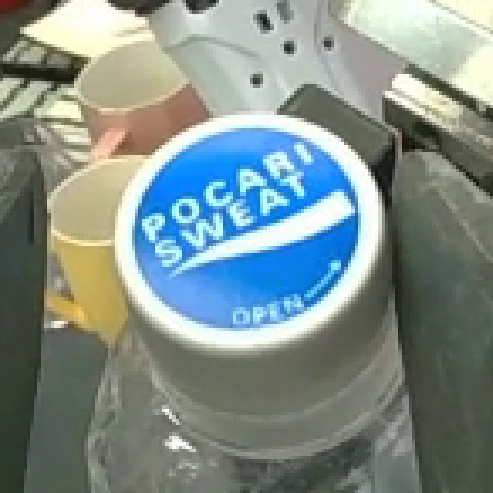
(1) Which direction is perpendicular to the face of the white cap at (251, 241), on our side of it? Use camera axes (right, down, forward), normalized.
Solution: x=-0.12, y=-0.47, z=-0.87
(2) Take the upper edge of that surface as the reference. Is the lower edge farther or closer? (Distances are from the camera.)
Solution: closer
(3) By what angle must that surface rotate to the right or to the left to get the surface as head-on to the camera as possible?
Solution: turn it 8 degrees to the right
